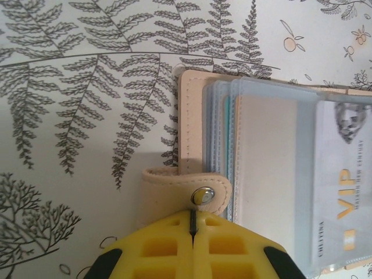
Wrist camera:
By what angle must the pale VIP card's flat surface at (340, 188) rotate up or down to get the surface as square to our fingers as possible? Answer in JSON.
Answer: {"turn": "down", "degrees": 23}
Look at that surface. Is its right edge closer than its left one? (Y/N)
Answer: N
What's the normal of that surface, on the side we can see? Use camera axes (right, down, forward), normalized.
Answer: x=0.37, y=0.03, z=-0.93
